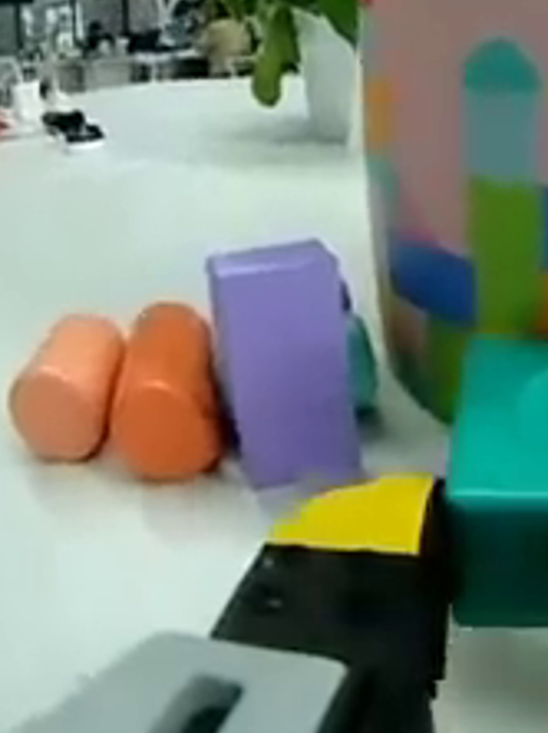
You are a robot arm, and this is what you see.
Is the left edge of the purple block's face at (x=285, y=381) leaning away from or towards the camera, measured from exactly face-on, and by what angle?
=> Towards by 8°.
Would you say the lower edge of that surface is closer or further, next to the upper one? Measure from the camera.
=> Further.
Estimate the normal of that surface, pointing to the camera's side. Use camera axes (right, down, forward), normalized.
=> x=0.10, y=0.43, z=-0.90
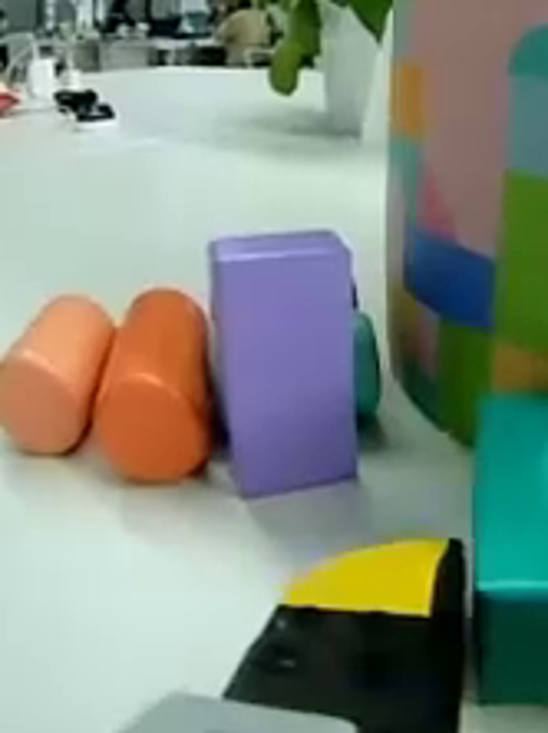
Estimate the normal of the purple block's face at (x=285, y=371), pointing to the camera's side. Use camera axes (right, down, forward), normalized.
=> x=0.08, y=0.44, z=-0.90
